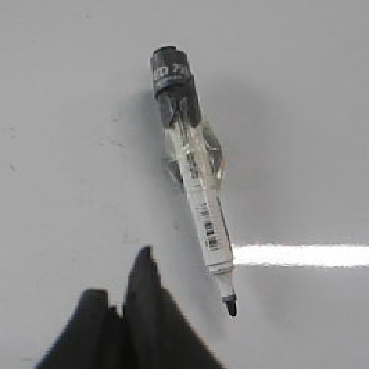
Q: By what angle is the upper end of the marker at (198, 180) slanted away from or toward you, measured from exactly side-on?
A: away by 5 degrees
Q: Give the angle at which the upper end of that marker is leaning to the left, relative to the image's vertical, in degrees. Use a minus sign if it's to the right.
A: 14
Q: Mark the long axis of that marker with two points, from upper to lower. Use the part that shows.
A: (164, 46) and (233, 315)
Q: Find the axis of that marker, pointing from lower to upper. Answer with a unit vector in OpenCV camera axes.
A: [-0.25, -0.97, 0.08]
